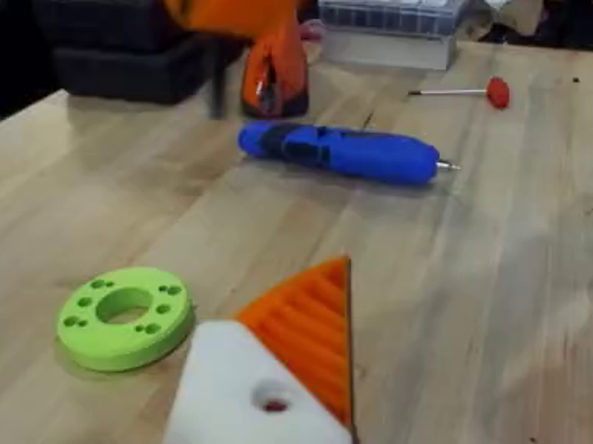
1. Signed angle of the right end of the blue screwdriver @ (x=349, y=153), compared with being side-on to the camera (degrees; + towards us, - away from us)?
21
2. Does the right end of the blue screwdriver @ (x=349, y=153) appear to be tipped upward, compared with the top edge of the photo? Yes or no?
no
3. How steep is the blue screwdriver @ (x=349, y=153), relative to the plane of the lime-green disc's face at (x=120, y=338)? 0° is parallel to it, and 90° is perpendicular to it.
1°
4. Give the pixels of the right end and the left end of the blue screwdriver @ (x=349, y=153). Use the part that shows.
(x=458, y=171) and (x=239, y=134)
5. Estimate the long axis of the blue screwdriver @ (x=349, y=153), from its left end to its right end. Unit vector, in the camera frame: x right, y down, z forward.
x=0.89, y=0.19, z=-0.40
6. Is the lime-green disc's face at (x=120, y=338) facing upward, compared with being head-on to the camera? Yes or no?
yes
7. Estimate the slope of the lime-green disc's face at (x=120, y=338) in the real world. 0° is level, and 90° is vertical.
1°
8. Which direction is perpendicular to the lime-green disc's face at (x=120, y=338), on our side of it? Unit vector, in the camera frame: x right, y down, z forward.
x=-0.06, y=-0.82, z=-0.57
